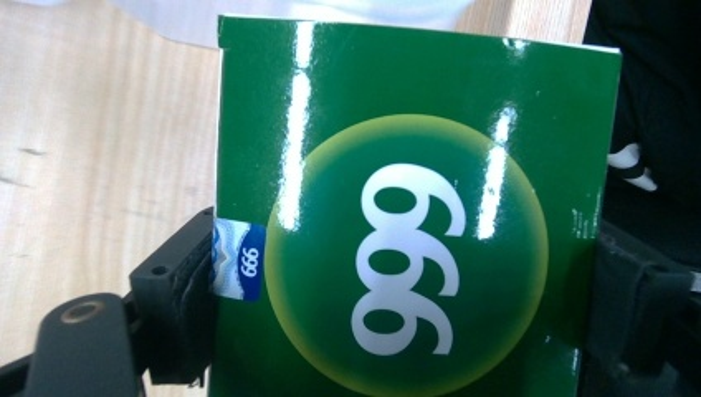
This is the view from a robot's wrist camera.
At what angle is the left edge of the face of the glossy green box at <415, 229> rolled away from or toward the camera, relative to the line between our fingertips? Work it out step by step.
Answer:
Normal (right, down, forward): [-0.03, 0.06, -1.00]
Line between the fingertips: [1.00, 0.00, 0.00]
Result: away from the camera by 2 deg
